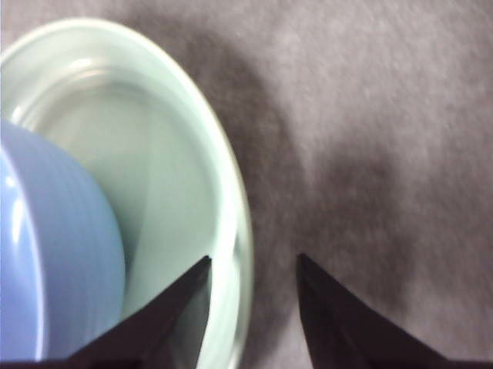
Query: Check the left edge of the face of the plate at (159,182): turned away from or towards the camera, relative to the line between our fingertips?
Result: away from the camera
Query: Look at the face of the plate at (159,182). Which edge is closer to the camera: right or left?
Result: the right edge
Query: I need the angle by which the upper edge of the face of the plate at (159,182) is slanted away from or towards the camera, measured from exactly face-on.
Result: 0°
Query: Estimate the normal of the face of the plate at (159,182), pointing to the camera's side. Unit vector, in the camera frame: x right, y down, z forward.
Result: [-0.48, 0.01, -0.88]
